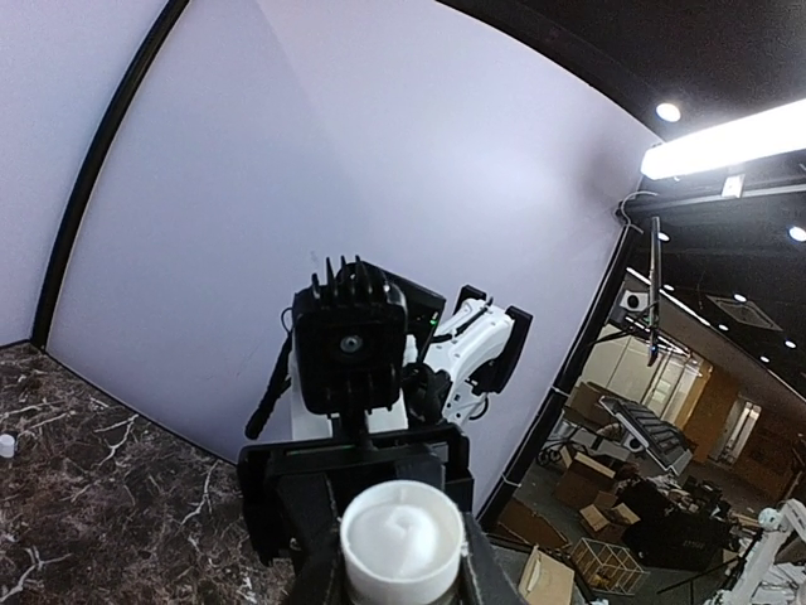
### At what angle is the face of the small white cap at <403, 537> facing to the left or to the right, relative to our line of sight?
right by 2°

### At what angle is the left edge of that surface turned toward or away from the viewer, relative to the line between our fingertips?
toward by 2°

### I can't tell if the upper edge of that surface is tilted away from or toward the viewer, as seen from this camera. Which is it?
away

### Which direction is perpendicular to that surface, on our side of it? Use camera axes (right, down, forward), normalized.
x=0.03, y=-0.66, z=-0.75

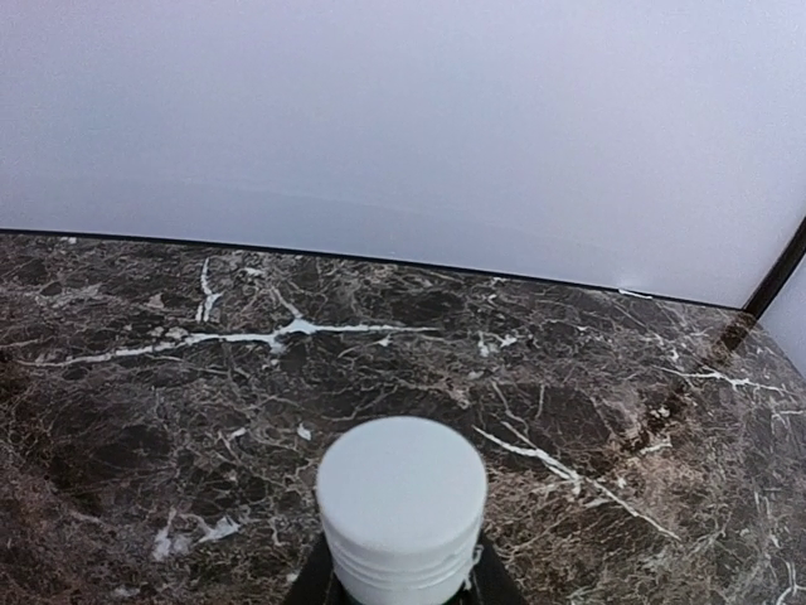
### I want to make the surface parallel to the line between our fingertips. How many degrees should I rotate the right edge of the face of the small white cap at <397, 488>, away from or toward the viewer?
turn it toward the viewer by 2°

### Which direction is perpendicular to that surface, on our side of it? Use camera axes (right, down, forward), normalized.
x=0.03, y=-0.81, z=-0.59

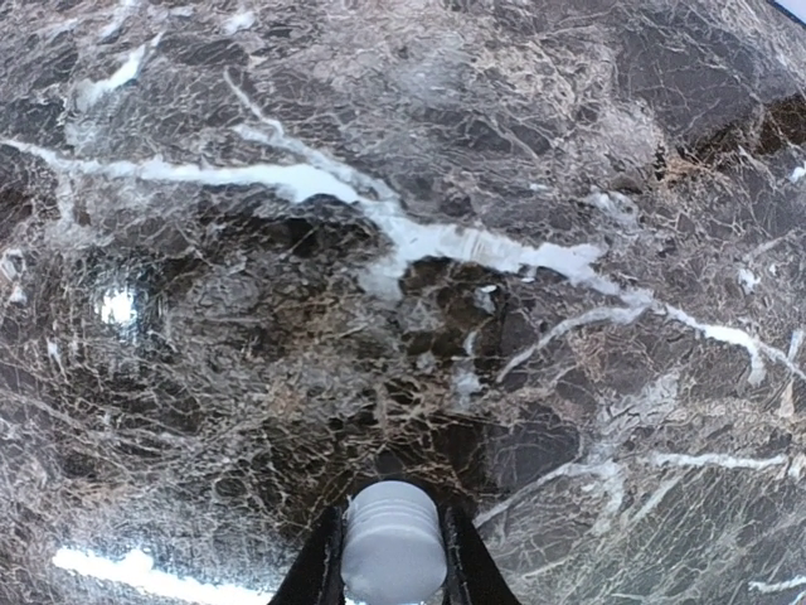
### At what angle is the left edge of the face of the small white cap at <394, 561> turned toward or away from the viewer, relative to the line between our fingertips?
toward by 1°

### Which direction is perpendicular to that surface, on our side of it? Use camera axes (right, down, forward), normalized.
x=0.04, y=-0.10, z=-0.99

